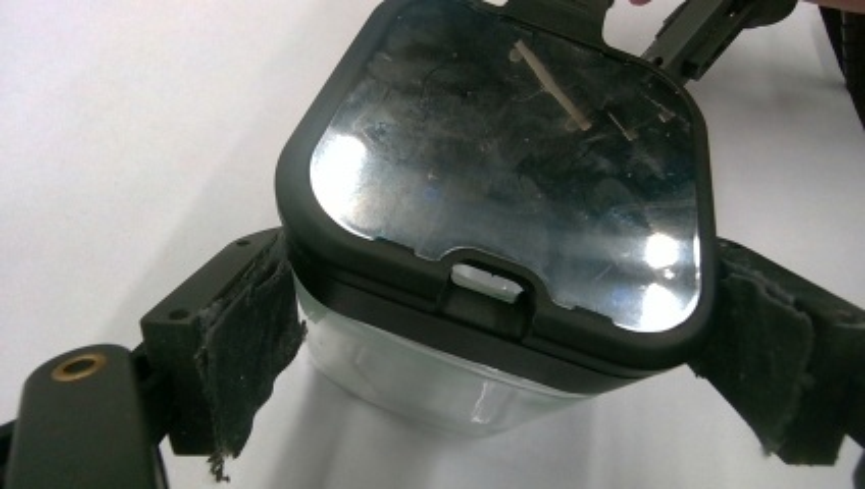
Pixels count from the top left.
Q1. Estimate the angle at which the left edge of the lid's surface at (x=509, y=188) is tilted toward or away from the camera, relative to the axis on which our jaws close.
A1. toward the camera by 10 deg

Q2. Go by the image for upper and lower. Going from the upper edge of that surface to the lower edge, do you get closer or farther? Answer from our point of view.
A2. closer

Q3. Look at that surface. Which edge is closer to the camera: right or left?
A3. the left edge

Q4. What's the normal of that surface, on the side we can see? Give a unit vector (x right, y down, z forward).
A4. [0.17, -0.48, -0.86]

